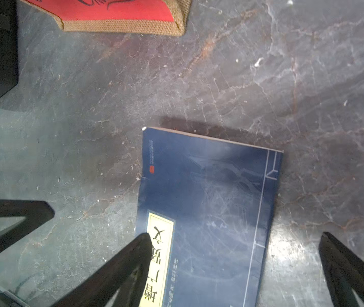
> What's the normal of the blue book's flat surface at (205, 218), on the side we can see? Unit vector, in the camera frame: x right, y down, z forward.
(-0.61, 0.04, -0.79)
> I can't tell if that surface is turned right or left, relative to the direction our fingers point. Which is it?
Left.
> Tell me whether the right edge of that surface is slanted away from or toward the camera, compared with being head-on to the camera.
Toward.
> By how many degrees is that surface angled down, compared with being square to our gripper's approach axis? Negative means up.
-25
